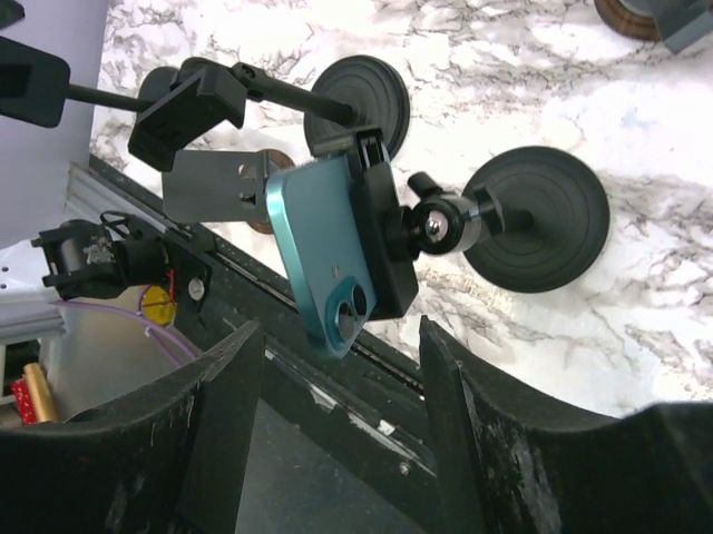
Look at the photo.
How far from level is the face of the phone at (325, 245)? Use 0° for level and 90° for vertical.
80°
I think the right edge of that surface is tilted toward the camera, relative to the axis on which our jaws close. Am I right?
nope
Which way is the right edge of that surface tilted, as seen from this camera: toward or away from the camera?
away from the camera
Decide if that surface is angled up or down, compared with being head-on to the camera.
up
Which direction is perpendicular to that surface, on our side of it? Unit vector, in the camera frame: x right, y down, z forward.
[0.90, -0.17, -0.40]
